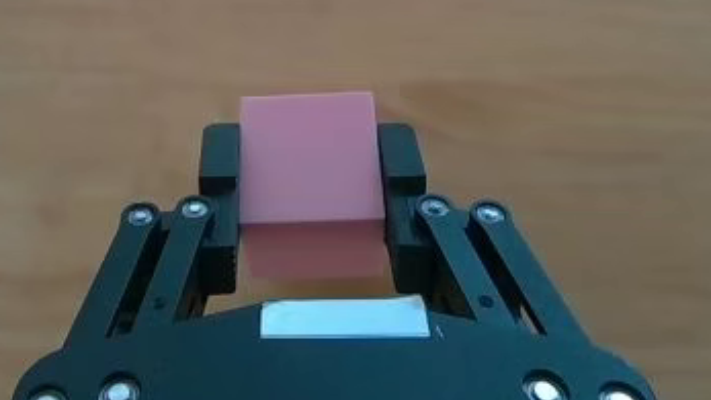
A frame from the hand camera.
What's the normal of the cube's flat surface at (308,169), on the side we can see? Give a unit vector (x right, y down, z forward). (-0.01, -0.51, -0.86)
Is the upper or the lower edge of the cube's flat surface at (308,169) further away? the upper edge
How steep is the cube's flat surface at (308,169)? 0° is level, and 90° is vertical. 5°
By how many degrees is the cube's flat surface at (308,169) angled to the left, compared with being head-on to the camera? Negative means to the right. 4
